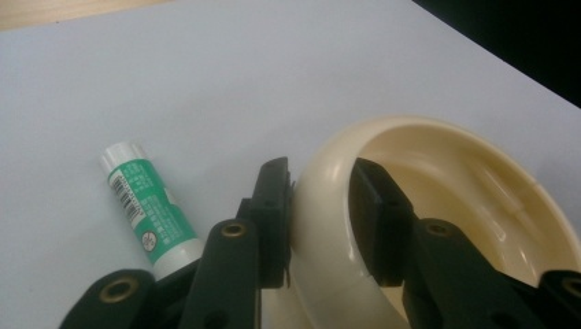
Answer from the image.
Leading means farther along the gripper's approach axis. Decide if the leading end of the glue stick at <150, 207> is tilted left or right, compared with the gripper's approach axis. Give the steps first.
Ends: upper <114, 144>; lower <184, 267>
Axis, lower to upper (right, down, forward): x=-0.60, y=-0.72, z=0.35
Fingers: x=0.00, y=-0.30, z=0.95
Result: Left
